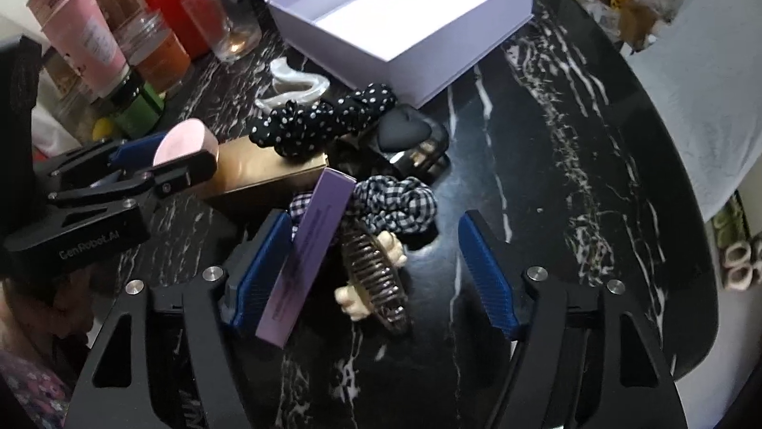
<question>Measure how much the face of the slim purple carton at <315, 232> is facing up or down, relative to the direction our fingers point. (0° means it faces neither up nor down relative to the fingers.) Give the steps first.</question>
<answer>Normal (right, down, forward): x=0.12, y=0.14, z=-0.98
Fingers: x=-0.02, y=-0.51, z=0.86
Result: Up by 22°</answer>
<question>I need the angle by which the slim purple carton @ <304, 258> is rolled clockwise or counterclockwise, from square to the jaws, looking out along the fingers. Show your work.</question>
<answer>Ends: upper <340, 172>; lower <270, 343>
Axis, lower to upper (right, down, forward): x=0.38, y=-0.92, z=-0.06
Fingers: x=-0.02, y=-0.51, z=0.86
Result: Clockwise by 24°</answer>
